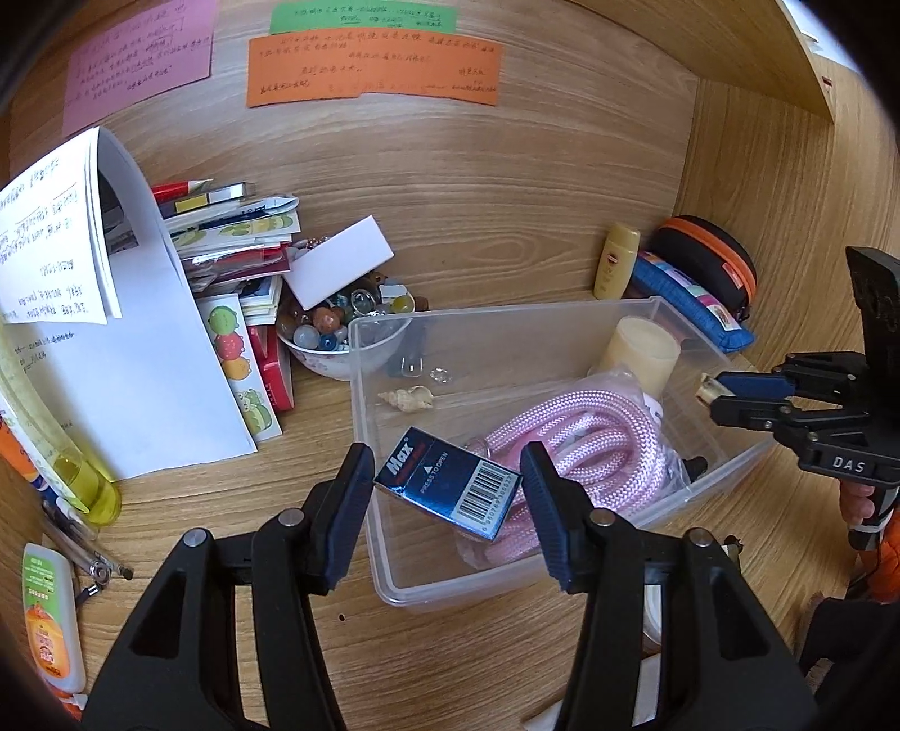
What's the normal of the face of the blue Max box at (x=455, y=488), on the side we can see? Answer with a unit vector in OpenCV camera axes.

[0.01, -0.61, -0.79]

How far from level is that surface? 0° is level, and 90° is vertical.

12 degrees.

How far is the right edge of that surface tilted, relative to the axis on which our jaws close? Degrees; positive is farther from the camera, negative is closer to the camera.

0

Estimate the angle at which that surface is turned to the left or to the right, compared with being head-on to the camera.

To the right by 2 degrees.

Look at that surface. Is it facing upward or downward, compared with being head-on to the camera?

Upward.

